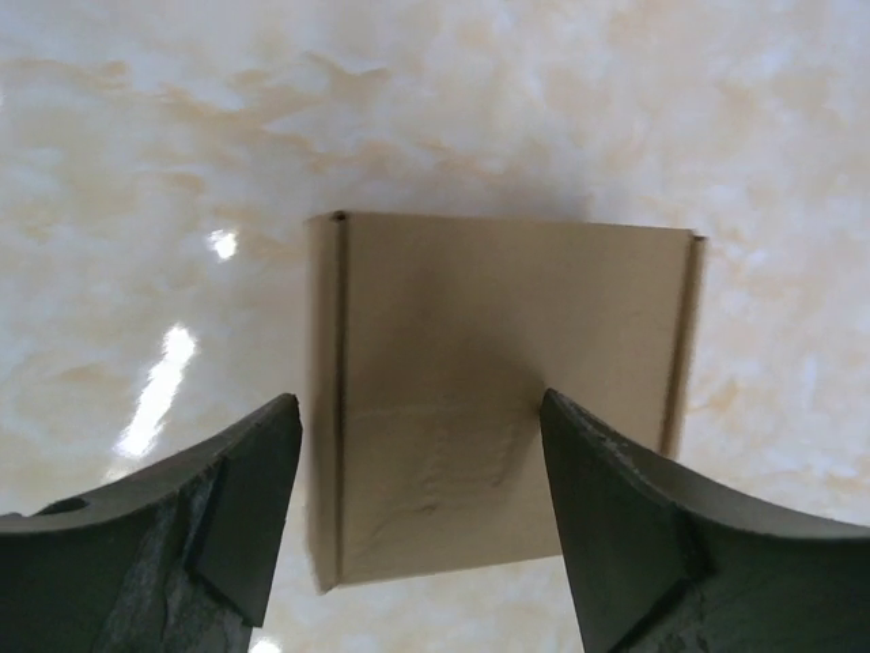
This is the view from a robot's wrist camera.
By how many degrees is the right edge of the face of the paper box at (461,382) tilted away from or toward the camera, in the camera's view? away by 20 degrees
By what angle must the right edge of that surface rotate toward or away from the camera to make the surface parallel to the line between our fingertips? turn it toward the camera by 16 degrees
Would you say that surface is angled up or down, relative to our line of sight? down
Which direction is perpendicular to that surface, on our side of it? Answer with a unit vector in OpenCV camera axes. x=0.28, y=0.22, z=-0.93
